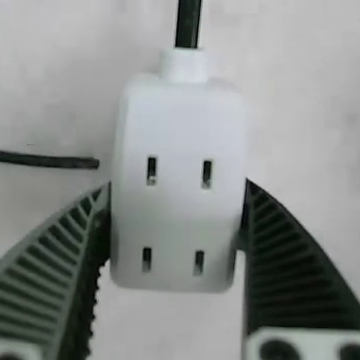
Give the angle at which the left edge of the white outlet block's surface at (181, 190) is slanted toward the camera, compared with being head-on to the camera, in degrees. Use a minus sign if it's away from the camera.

-1

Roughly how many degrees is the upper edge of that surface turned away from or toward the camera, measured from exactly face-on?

Toward the camera by 17°.

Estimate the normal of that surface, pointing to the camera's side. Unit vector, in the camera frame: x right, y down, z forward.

x=-0.02, y=0.27, z=-0.96

